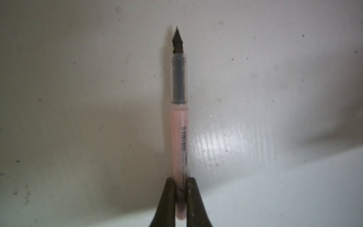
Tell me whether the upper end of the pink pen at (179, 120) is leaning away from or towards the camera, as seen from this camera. Towards.
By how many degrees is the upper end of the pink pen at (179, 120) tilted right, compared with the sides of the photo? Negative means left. -1
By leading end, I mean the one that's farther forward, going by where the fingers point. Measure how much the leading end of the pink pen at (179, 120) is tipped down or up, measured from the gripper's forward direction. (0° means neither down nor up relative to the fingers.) Up by 73°.
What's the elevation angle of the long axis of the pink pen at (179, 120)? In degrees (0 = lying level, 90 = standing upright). 1°.
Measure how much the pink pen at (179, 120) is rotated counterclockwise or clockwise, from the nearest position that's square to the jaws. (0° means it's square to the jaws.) Counterclockwise by 1°.
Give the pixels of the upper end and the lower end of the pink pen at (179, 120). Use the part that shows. (178, 27) and (181, 219)
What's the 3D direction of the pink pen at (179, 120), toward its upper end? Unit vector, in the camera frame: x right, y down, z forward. [-0.01, -0.98, -0.17]
